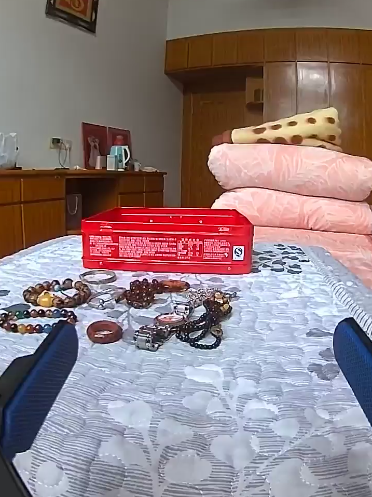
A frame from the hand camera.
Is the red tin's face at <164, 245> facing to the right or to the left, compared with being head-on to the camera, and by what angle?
6 degrees left
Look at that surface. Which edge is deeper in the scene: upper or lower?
lower
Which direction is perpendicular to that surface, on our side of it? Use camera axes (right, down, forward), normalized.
x=-0.04, y=0.20, z=-0.98
